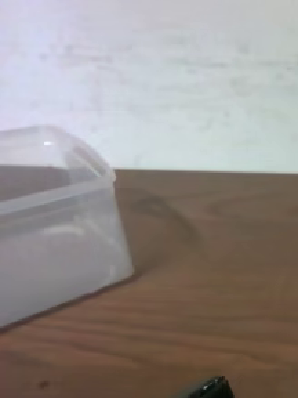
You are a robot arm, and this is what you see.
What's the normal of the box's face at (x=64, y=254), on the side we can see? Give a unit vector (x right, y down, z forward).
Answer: x=0.38, y=0.46, z=-0.80
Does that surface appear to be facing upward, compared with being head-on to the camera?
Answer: no
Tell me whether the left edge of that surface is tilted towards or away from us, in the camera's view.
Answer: towards
